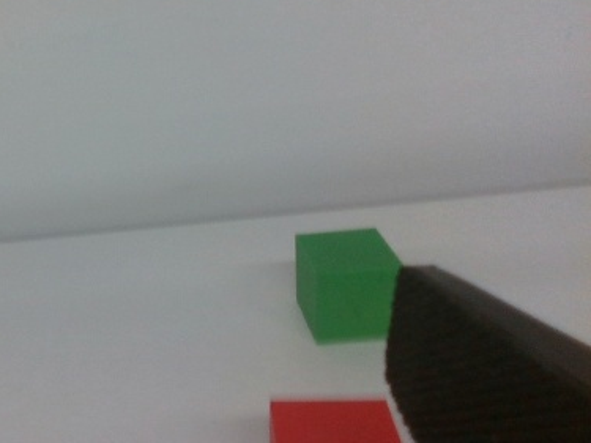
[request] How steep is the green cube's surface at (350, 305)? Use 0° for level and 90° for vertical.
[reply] 89°.
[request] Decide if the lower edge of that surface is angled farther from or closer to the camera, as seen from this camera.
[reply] Farther.
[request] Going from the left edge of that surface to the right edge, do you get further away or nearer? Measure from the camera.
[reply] Further away.
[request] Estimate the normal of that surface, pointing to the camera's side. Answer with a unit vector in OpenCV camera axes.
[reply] [0.17, 0.44, -0.88]
